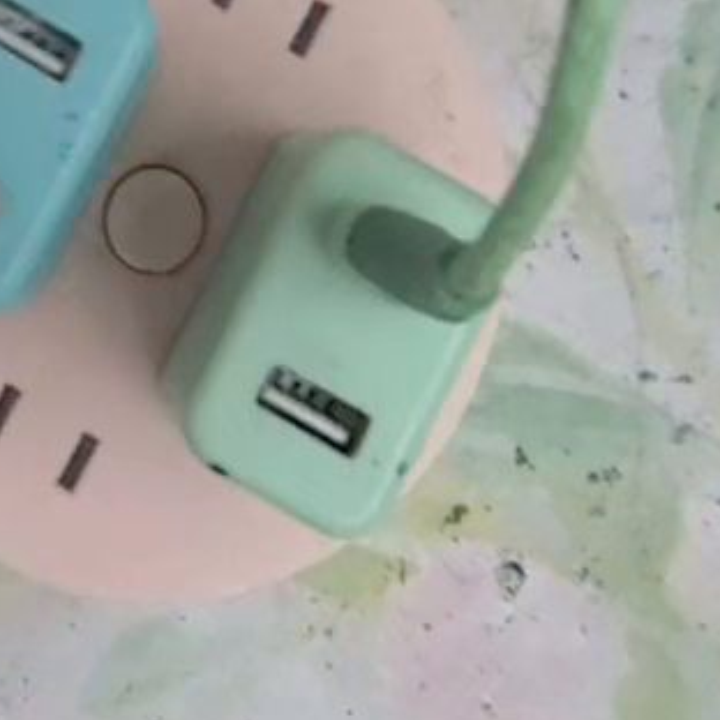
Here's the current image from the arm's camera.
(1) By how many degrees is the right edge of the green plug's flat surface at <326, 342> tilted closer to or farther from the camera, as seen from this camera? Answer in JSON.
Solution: {"direction": "farther", "degrees": 3}
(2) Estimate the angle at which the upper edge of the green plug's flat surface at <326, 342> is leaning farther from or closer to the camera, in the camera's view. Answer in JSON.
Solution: {"direction": "closer", "degrees": 7}
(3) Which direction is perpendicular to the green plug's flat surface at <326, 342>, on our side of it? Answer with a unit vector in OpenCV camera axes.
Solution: (0.07, 0.14, -0.99)
